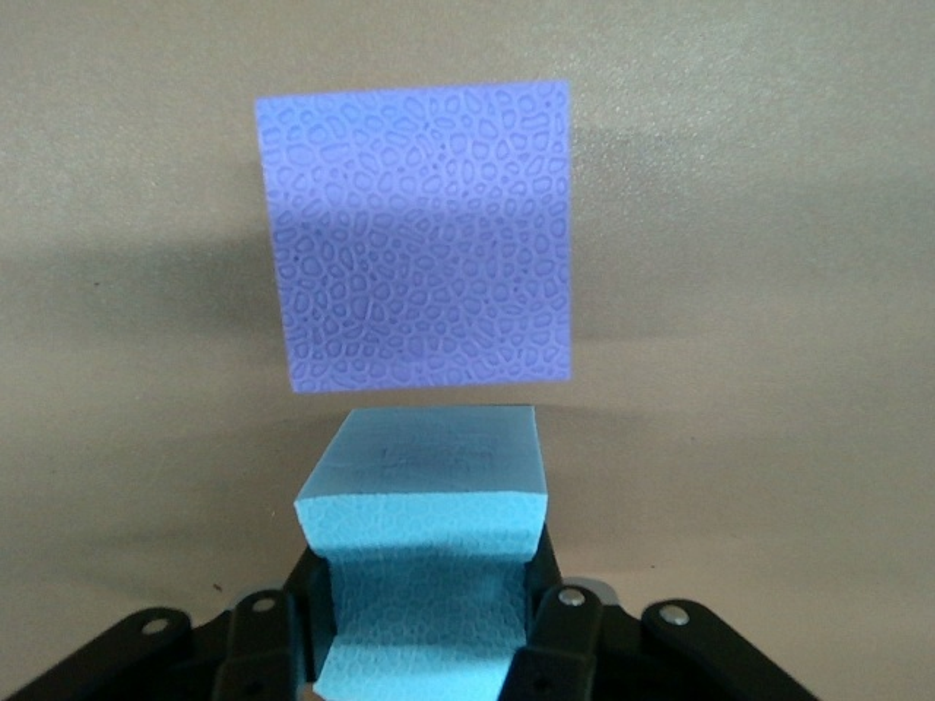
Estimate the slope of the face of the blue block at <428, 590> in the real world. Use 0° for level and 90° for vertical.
2 degrees.
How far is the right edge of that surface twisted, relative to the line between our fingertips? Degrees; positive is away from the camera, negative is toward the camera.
-2
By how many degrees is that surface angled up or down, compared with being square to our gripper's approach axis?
7 degrees down.
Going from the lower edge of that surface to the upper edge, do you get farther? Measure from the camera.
No.
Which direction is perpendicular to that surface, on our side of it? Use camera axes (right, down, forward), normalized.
x=-0.03, y=0.23, z=-0.97
